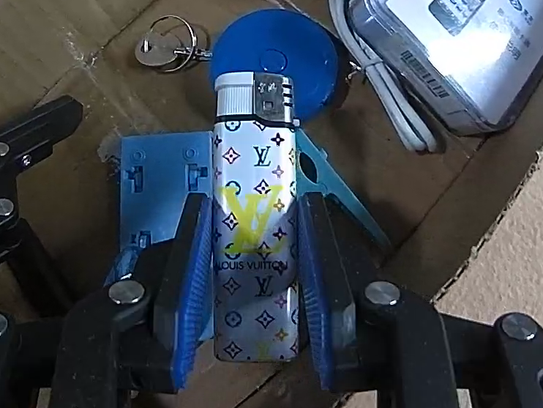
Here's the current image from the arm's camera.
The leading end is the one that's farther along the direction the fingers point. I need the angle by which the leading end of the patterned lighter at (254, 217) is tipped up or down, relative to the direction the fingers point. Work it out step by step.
Ends: upper (253, 72); lower (254, 361)
Axis, lower to upper (right, down, forward): [-0.01, -1.00, 0.06]
Fingers: [-0.04, -0.49, 0.87]
Result: 57 deg up
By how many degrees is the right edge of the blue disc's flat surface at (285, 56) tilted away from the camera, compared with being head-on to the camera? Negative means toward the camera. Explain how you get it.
Normal (right, down, forward): [-0.06, -0.12, -0.99]
Result: -2
